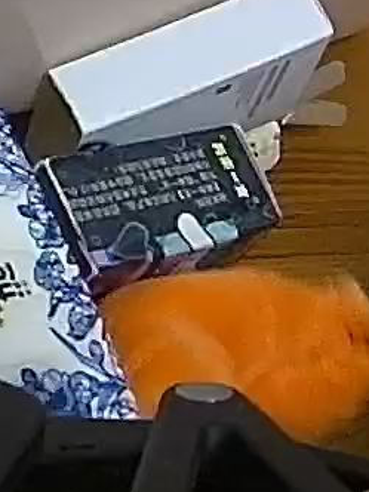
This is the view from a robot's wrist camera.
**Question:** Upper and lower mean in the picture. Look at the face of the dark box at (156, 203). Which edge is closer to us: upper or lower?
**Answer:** Lower.

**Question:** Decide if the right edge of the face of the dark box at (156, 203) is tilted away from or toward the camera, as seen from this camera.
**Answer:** Away.

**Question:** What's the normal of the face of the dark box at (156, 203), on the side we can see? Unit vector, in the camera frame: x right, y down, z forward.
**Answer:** x=0.53, y=-0.46, z=-0.71

